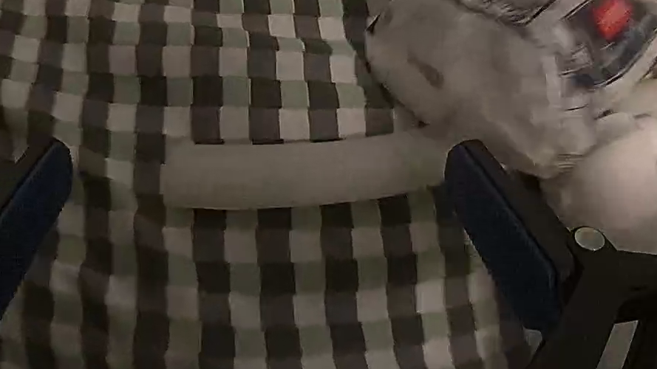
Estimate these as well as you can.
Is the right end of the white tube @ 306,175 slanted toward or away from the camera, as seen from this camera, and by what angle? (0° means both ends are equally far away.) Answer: 9 deg away
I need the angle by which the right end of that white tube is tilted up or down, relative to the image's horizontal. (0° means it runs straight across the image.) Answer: 5 deg up
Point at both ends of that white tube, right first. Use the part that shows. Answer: 451,156 and 160,182
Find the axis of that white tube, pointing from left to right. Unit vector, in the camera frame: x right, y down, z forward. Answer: [0.98, -0.09, 0.19]
